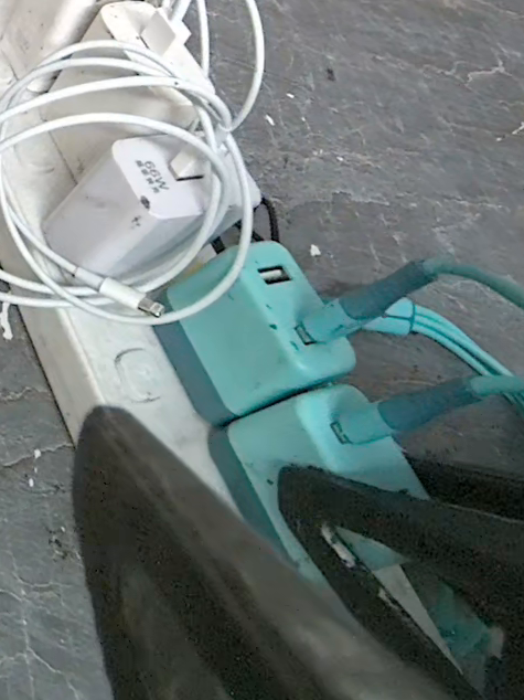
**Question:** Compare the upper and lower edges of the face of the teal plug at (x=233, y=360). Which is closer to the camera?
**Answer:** Upper.

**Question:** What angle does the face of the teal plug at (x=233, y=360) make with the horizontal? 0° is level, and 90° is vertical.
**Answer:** 85 degrees.

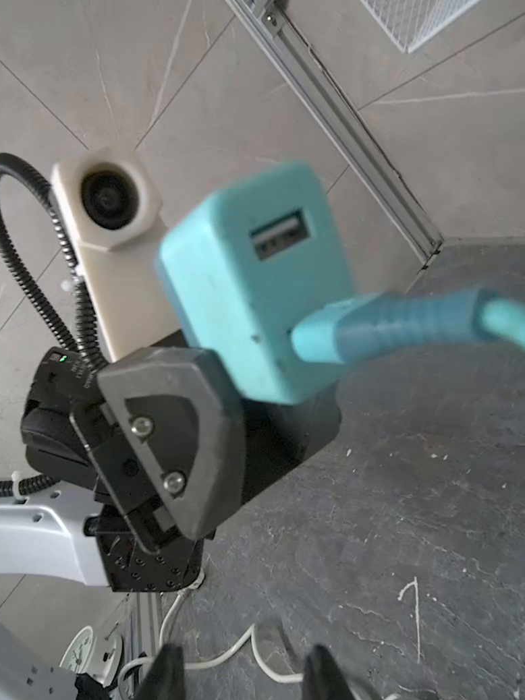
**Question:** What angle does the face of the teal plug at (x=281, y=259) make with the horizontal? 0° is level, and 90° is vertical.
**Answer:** 83 degrees.

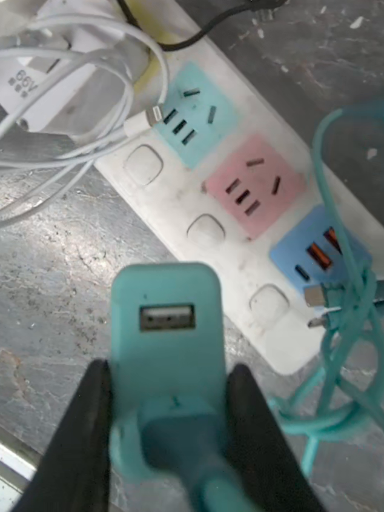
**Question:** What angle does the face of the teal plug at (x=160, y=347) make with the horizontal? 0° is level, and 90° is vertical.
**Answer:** 26 degrees.

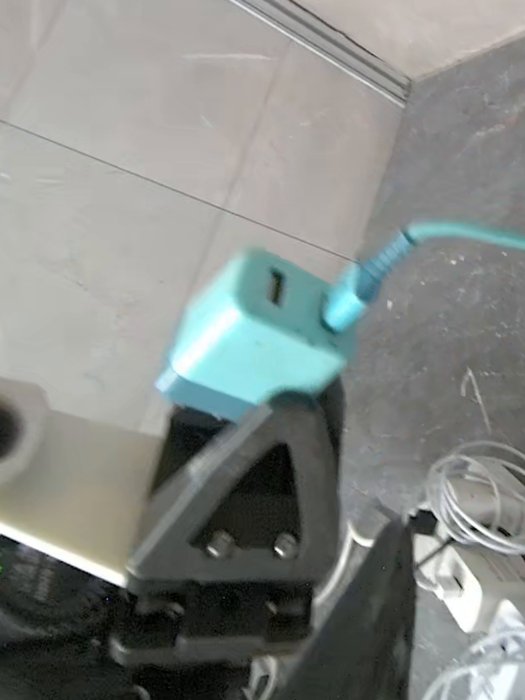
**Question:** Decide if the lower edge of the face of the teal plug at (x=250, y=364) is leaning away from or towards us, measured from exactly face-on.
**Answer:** Away.

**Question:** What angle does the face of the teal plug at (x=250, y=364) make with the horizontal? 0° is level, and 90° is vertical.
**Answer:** 84 degrees.

